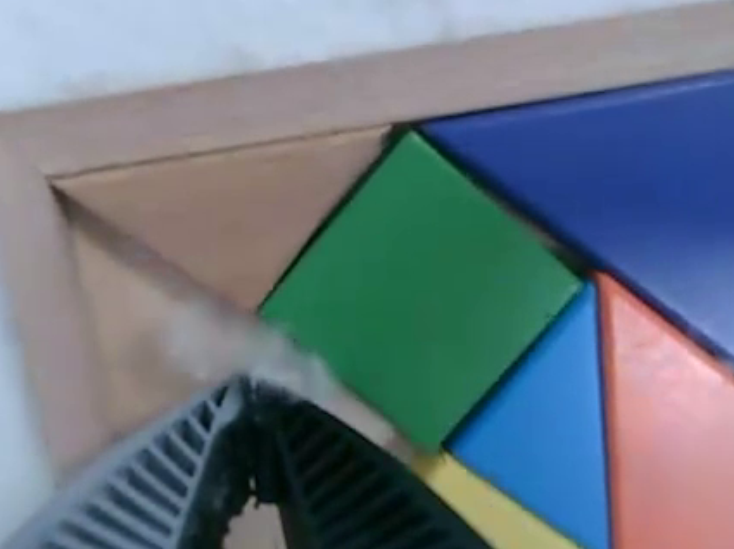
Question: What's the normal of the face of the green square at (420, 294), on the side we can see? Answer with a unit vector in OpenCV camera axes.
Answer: x=0.10, y=0.29, z=-0.95

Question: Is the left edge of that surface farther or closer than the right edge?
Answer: Closer.

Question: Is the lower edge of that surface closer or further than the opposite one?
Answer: Further.

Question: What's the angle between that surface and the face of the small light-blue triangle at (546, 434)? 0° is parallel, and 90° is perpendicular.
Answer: 2 degrees.

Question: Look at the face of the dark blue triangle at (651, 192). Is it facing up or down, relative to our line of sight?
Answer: Down.

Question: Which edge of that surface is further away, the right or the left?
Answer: Right.

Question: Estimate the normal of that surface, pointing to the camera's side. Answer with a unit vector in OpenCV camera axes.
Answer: x=0.14, y=0.28, z=-0.95

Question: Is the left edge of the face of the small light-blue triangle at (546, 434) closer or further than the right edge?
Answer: Closer.

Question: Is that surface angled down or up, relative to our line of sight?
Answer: Down.

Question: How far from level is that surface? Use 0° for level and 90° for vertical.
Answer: 3 degrees.

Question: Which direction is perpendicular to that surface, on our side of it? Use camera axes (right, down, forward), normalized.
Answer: x=0.13, y=0.29, z=-0.95

